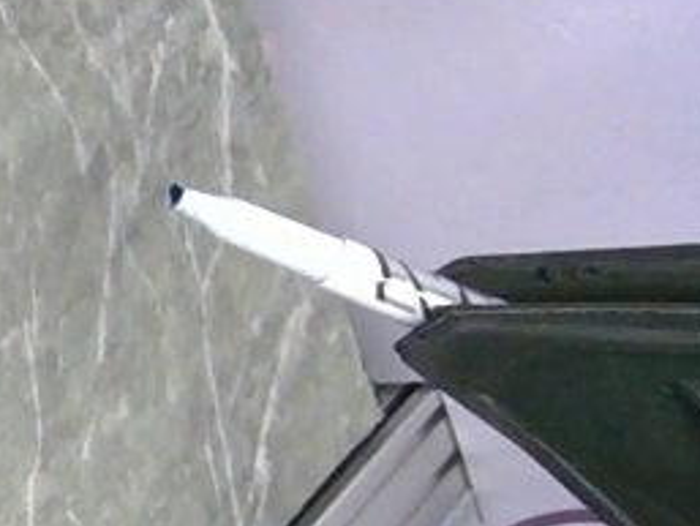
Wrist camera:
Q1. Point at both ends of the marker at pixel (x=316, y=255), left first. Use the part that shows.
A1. (x=168, y=193) and (x=481, y=325)

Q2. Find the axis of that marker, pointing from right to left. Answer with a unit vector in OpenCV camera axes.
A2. x=-0.84, y=-0.44, z=-0.32

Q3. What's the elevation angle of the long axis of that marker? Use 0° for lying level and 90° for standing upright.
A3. 34 deg.

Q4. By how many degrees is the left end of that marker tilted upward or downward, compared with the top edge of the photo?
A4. 23 deg upward.

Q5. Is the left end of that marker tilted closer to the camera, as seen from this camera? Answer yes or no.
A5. Yes.

